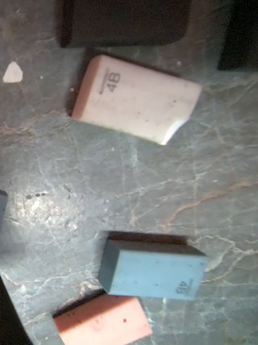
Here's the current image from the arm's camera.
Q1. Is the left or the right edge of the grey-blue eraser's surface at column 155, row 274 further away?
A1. The right edge.

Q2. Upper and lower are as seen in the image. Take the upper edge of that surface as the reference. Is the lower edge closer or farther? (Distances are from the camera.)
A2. Farther.

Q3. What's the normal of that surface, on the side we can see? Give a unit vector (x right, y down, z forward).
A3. (0.60, 0.26, -0.76)

